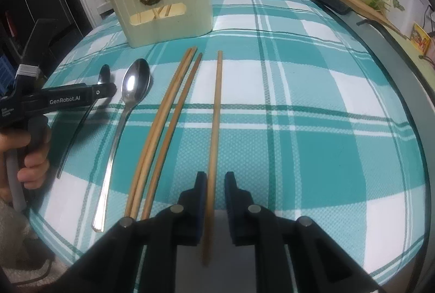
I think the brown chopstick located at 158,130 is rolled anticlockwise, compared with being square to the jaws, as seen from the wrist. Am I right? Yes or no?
No
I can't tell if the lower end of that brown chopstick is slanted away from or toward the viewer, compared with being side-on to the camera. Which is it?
Toward the viewer
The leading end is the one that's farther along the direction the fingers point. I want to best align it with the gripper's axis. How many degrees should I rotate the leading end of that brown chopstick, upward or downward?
Turn it 46 degrees downward
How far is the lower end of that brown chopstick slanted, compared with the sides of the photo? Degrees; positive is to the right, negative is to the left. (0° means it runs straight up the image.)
-20
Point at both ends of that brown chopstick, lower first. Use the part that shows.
132,217 and 195,46
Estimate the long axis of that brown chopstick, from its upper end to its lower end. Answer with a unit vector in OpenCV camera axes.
[-0.16, 0.90, -0.41]
